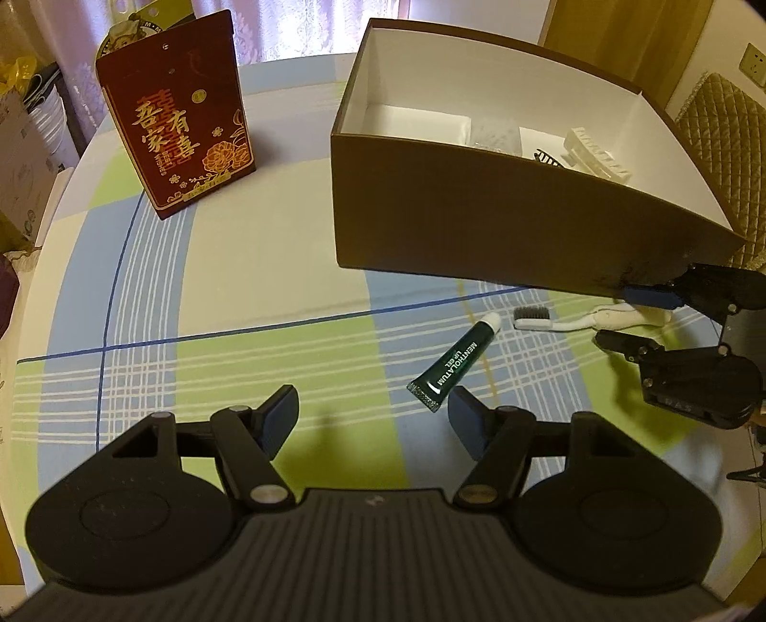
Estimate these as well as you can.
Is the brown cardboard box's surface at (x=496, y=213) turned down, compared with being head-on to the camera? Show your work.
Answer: Normal (right, down, forward): x=-0.06, y=0.89, z=-0.46
Result: Yes
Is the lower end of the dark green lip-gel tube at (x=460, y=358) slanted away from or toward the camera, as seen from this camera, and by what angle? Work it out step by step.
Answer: Ends: lower (x=421, y=402); upper (x=497, y=312)
Axis, upper to lower (right, down, forward): x=-0.67, y=0.65, z=-0.36
Result: Toward by 25°
